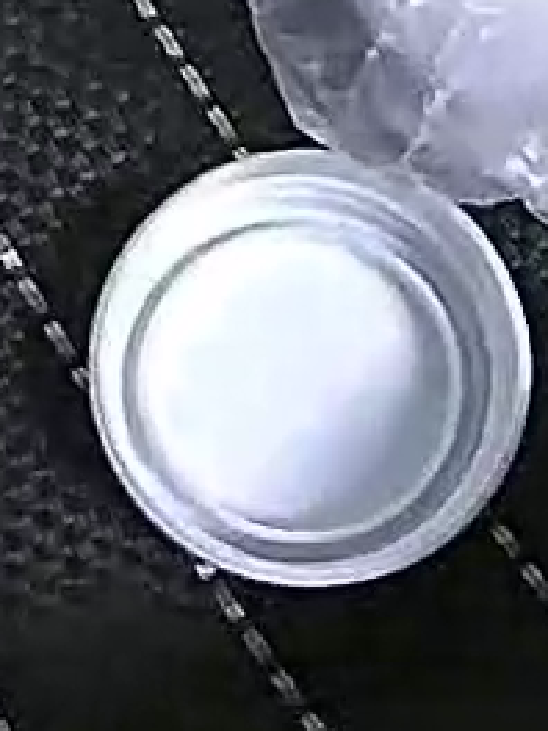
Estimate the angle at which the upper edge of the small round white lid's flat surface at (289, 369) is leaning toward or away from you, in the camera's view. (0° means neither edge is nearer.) 3° toward
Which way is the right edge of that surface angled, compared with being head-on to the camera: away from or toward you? away
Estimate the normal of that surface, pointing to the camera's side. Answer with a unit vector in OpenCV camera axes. [0.17, 0.04, -0.98]
